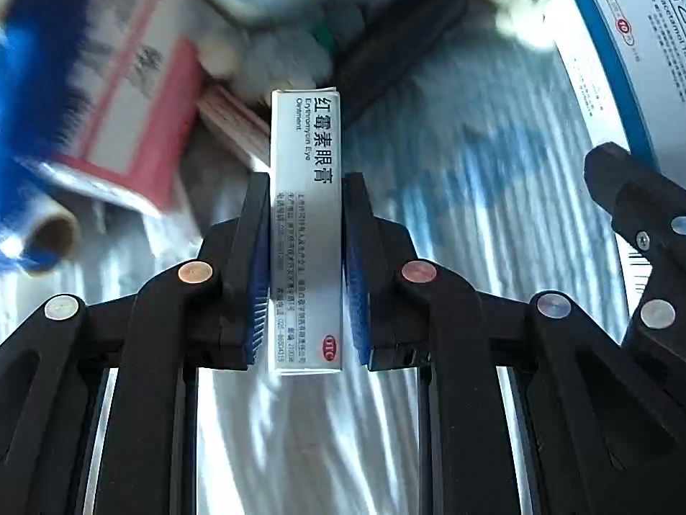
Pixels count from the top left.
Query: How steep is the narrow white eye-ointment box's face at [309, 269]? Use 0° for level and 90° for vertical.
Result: 11°
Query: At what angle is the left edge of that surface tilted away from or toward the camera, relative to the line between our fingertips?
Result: 1° away from the camera
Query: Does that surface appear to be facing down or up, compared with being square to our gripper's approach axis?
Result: up
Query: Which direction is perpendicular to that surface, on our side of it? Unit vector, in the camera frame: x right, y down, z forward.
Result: [0.08, 0.00, -1.00]
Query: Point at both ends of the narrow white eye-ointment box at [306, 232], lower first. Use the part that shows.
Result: [307, 374] and [305, 89]
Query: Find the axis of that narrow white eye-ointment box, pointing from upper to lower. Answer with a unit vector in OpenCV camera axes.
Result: [0.02, 1.00, 0.01]
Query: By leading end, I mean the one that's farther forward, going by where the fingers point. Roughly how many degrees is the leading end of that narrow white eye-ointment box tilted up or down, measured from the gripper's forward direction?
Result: 51° up
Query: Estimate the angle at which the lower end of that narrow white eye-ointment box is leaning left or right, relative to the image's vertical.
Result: 0°
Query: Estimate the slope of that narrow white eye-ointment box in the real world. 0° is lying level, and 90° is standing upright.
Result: 11°
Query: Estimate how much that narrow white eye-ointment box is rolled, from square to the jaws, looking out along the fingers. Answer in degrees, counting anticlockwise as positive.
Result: 1
